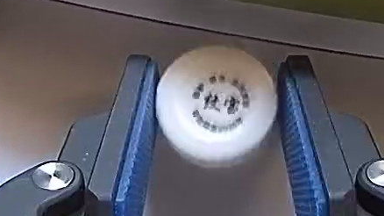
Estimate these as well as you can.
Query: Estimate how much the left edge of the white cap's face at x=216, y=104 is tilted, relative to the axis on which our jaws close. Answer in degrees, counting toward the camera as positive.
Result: -7
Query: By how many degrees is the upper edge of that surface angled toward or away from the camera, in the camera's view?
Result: 20° away
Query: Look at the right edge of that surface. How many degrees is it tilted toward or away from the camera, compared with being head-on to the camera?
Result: 7° toward
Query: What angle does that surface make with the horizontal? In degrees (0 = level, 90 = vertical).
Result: 4°
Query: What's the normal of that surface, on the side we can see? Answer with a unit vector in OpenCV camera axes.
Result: (-0.15, -0.33, -0.93)
